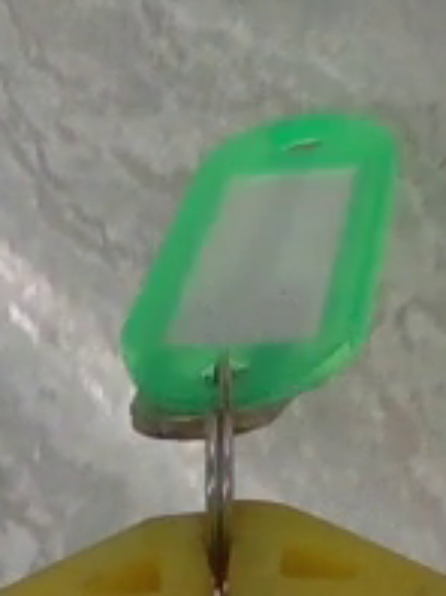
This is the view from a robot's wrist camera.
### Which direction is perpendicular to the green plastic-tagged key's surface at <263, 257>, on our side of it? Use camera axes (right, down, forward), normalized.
(-0.23, -0.81, -0.54)

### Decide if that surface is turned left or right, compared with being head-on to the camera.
left

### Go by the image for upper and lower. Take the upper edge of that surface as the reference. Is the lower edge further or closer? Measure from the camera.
closer

